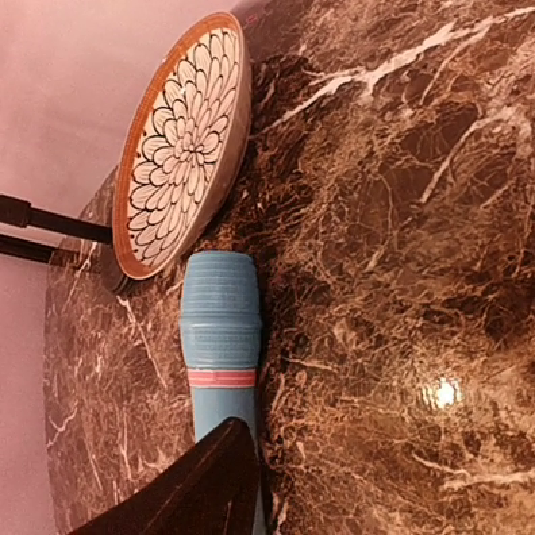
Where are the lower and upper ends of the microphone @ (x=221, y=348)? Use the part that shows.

(x=223, y=444) and (x=224, y=252)

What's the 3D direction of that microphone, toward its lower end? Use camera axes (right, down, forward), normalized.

(-0.05, 1.00, -0.03)

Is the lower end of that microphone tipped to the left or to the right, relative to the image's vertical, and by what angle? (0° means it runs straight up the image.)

0°

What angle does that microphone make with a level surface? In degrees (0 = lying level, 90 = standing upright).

5°

